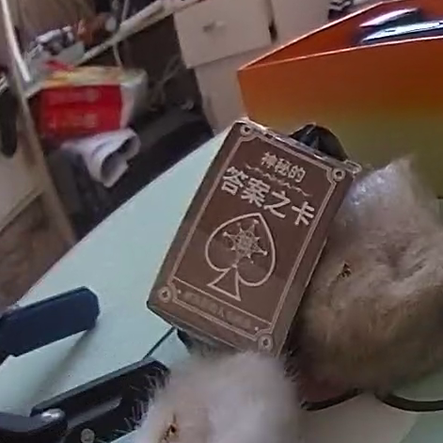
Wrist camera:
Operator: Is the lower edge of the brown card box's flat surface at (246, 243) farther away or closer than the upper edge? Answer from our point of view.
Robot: Closer.
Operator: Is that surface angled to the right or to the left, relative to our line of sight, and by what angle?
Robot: To the left by 12°.
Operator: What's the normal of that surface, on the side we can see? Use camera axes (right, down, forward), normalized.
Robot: [-0.22, -0.49, -0.85]
